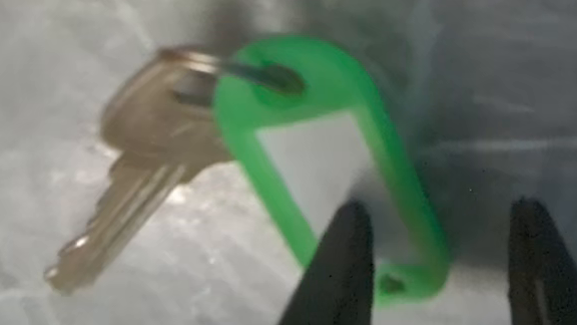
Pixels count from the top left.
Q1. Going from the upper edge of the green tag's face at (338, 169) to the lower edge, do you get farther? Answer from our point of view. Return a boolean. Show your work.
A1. Normal (right, down, forward): (-0.28, 0.52, -0.81)
Result: true

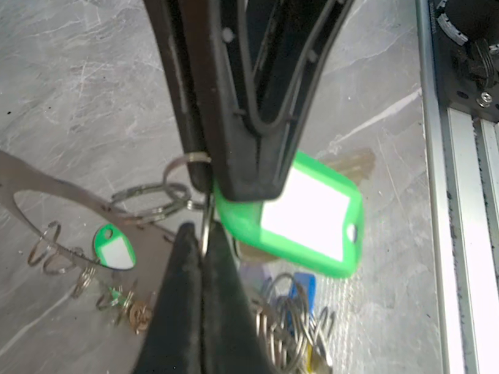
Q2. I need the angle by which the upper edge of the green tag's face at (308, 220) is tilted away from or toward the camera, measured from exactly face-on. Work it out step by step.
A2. Normal (right, down, forward): (0.61, 0.06, -0.79)
Result: toward by 8°

